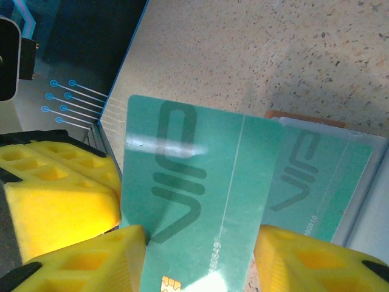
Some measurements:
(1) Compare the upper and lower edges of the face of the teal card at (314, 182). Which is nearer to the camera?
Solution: Lower.
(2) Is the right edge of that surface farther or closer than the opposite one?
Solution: Closer.
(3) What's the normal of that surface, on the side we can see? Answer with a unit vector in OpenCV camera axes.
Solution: x=-0.72, y=-0.27, z=-0.64
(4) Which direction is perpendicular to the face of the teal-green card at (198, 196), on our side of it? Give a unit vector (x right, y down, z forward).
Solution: x=-0.31, y=0.15, z=-0.94
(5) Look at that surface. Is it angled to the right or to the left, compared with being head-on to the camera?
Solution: Left.
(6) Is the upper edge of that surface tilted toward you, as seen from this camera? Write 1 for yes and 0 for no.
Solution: 1
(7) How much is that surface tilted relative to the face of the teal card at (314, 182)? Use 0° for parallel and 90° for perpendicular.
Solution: 39°.
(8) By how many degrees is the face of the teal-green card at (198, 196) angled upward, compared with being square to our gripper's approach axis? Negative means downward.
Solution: 17
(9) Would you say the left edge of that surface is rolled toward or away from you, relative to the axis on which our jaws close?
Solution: Away.
